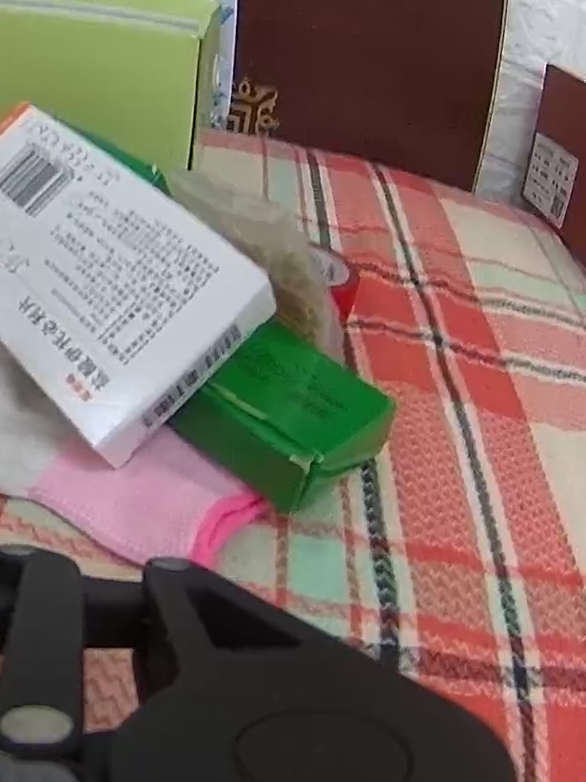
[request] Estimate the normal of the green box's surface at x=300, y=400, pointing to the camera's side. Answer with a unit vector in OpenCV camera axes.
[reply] [0.30, -0.85, -0.43]
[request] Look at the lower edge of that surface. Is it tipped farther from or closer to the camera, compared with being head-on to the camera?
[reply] closer to the camera
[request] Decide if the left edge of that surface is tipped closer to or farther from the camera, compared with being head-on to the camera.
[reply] closer to the camera
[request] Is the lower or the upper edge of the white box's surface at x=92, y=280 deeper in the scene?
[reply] the upper edge
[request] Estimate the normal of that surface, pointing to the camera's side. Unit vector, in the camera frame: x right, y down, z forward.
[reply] [-0.04, -0.33, -0.94]
